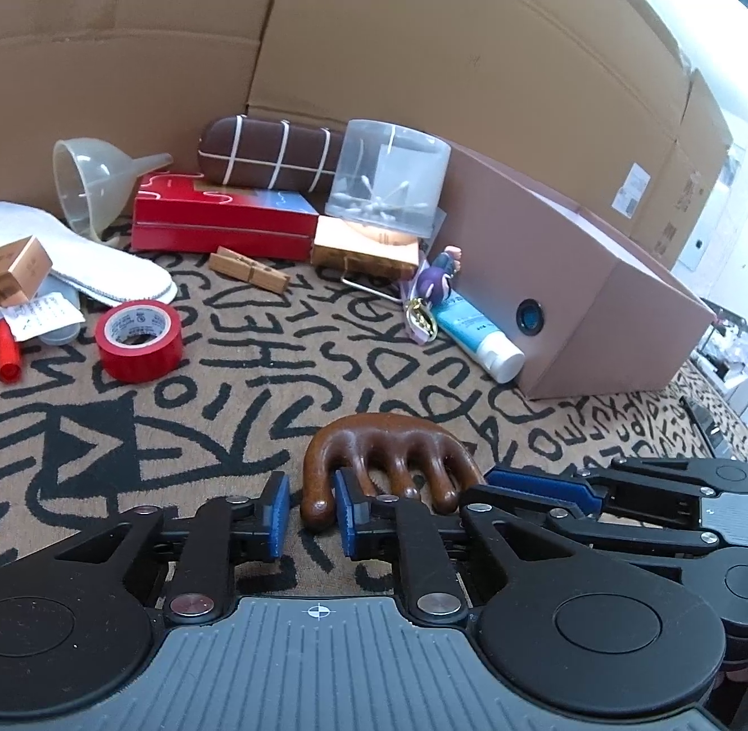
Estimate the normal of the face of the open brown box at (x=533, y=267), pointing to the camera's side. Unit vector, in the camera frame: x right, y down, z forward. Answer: (-0.87, -0.01, -0.50)
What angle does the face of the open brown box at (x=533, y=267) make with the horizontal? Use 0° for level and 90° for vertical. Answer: 88 degrees
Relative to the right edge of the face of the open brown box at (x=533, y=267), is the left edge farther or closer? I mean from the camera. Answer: farther
